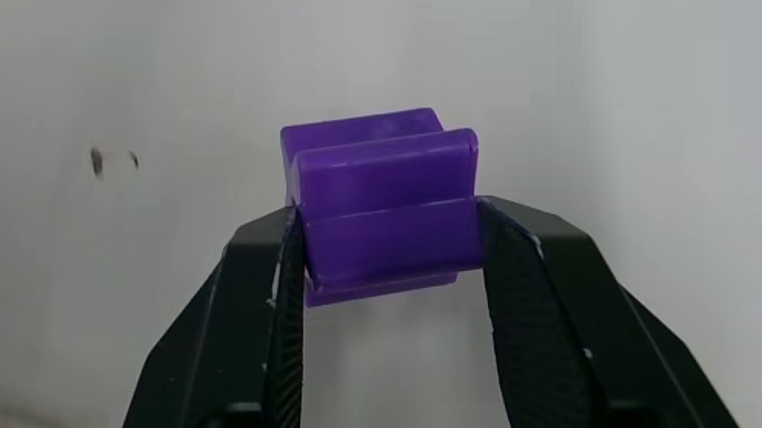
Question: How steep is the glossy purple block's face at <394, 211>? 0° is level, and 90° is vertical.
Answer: 10 deg

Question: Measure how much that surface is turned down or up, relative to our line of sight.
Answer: 20 deg up

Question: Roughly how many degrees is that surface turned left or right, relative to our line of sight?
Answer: 11 deg right

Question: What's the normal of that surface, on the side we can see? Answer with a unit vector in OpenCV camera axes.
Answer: x=0.16, y=-0.33, z=-0.93

